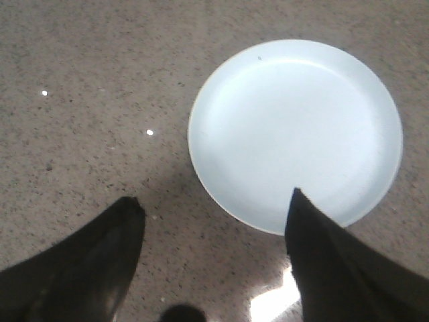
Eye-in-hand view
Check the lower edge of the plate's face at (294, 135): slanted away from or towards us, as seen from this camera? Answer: Towards
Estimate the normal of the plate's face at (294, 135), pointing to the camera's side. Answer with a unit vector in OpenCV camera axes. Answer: [-0.05, -0.22, -0.97]
